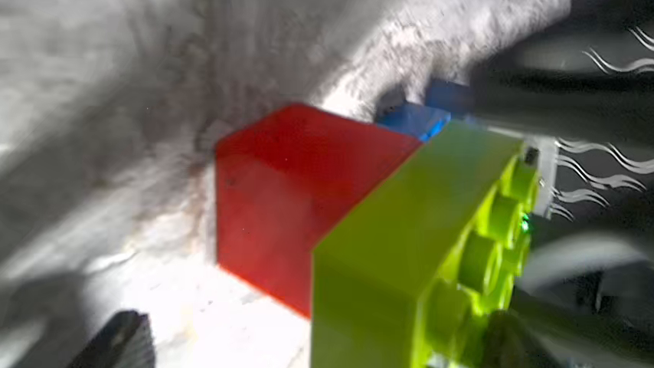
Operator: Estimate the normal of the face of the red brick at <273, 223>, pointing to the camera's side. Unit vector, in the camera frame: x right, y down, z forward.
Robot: x=-0.50, y=0.40, z=-0.76
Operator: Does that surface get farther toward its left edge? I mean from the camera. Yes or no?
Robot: Yes
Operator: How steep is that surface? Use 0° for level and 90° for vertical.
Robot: 88°
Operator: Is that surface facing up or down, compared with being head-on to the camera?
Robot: Down
